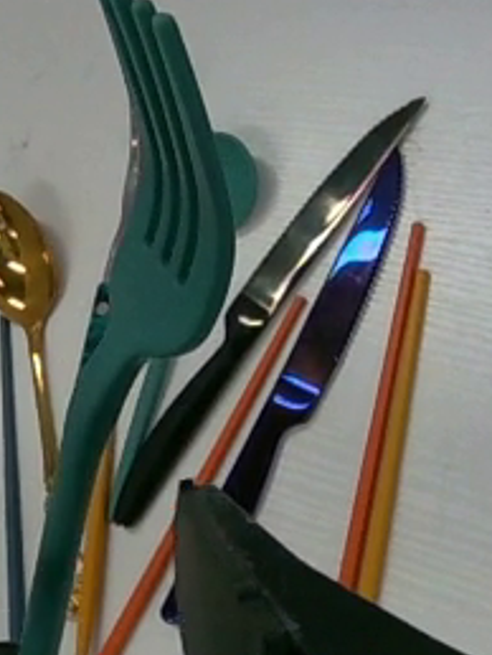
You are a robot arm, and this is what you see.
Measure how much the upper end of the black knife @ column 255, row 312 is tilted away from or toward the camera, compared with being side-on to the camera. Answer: 3 deg toward the camera.
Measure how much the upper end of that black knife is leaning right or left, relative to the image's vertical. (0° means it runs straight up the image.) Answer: 35 deg right.
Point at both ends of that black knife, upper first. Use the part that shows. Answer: column 409, row 90 and column 111, row 518
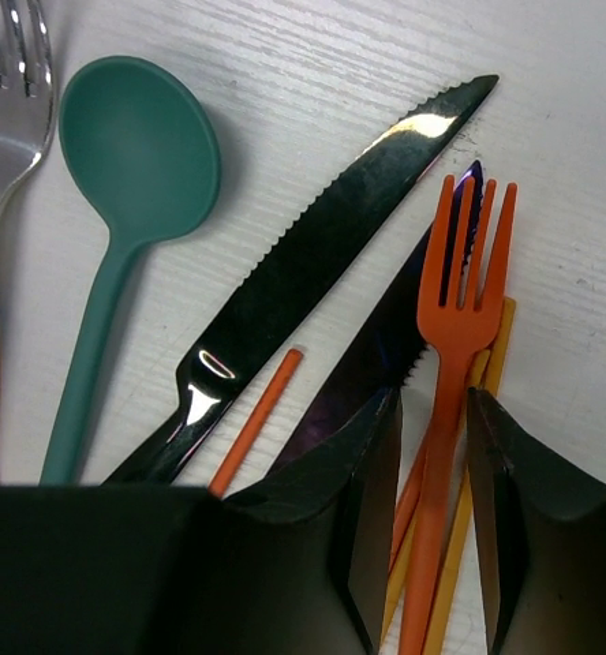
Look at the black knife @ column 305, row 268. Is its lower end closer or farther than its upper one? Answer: Farther.
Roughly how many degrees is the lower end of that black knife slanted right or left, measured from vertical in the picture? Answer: 40 deg left.
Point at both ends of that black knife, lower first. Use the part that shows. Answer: column 120, row 491 and column 481, row 60
